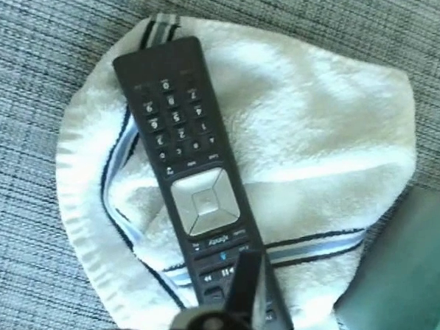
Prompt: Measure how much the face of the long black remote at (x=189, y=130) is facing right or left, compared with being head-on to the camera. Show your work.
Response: Normal (right, down, forward): (-0.03, 0.11, -0.99)
Result: Left by 5°

